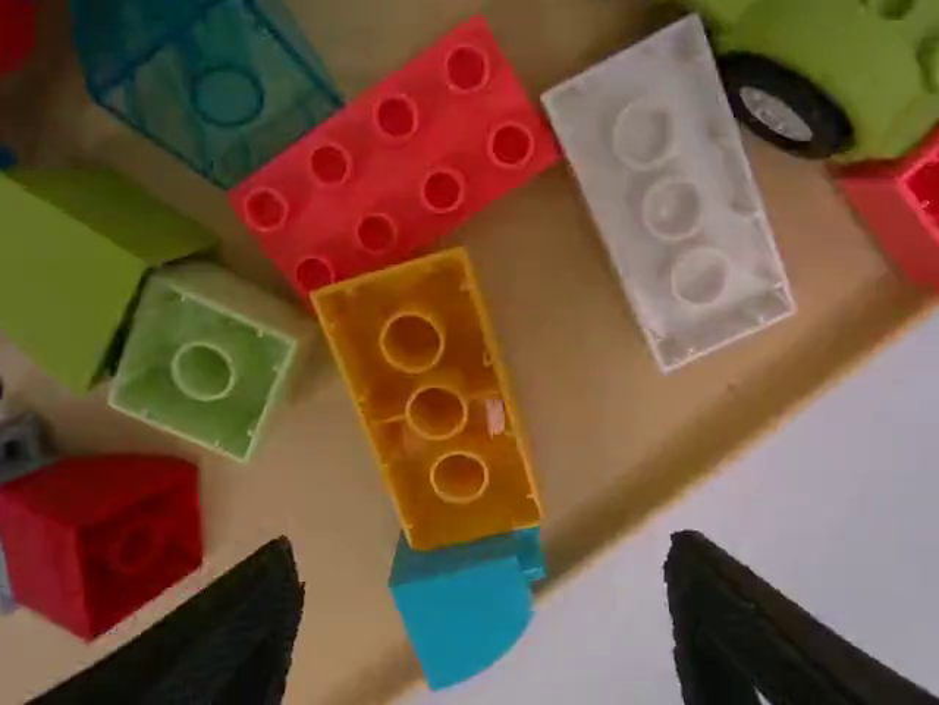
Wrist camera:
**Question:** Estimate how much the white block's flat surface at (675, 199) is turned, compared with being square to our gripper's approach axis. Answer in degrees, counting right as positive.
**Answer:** -2

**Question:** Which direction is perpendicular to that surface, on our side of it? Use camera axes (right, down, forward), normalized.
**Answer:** x=-0.05, y=0.36, z=-0.93

